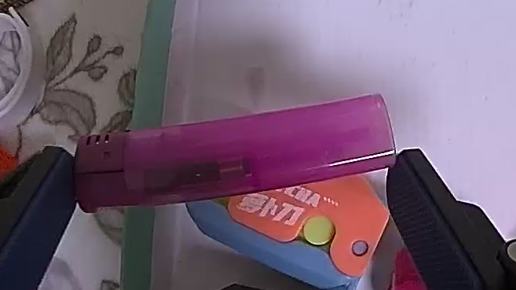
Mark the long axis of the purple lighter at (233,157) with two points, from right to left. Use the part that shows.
(391,127) and (73,176)
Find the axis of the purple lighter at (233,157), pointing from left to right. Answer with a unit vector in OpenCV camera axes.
x=0.99, y=-0.16, z=-0.04
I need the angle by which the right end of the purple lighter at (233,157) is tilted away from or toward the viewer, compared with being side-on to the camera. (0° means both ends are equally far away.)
Toward the viewer by 6°
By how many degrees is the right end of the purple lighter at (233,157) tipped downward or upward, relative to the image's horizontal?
Upward by 9°
